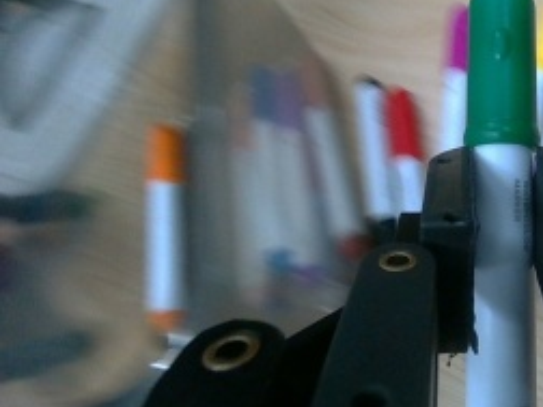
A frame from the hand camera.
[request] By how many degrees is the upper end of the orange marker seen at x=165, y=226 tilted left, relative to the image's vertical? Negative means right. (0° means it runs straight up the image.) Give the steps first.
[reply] Ends: upper x=164, y=125; lower x=166, y=331
Result: 1
